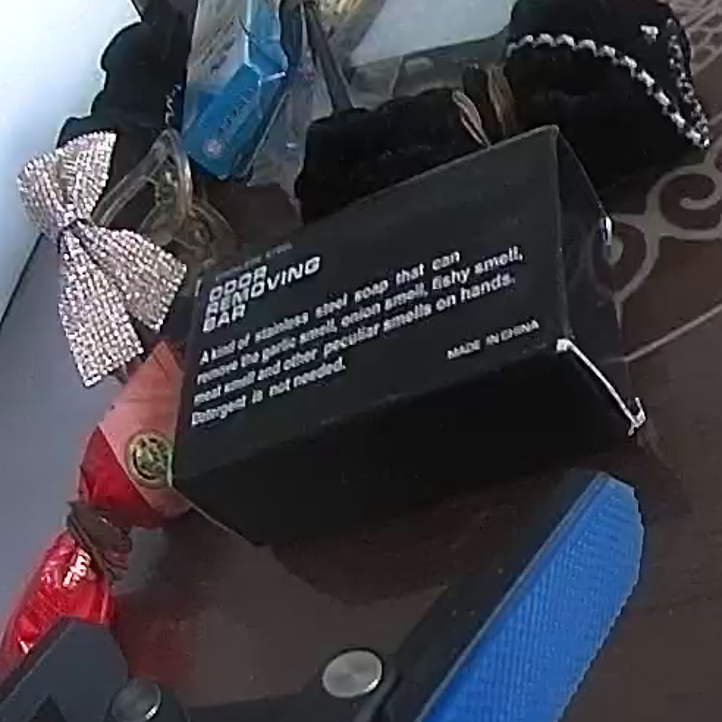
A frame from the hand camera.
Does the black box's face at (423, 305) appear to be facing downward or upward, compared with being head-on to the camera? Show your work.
Normal (right, down, forward): x=-0.57, y=-0.51, z=-0.65
Result: upward
